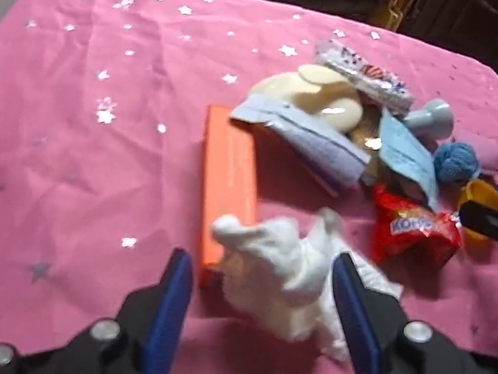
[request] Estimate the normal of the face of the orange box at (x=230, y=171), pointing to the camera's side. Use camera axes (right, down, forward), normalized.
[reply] [0.27, -0.56, -0.78]
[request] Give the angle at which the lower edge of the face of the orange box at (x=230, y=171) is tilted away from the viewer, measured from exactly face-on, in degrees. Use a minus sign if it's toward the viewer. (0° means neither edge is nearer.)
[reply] -38
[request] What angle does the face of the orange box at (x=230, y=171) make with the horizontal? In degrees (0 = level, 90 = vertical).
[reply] 2°
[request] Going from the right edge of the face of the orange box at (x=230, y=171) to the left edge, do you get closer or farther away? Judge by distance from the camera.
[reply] closer
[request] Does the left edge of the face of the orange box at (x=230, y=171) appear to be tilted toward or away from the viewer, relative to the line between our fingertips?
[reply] toward the viewer
